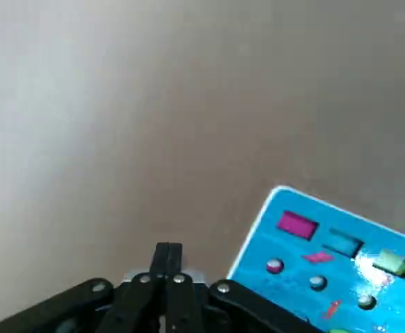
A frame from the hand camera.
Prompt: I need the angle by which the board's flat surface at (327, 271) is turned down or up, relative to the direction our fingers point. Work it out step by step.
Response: Normal (right, down, forward): [0.01, 0.21, -0.98]
Fingers: [-0.05, -0.11, 0.99]
Result: 6° down.

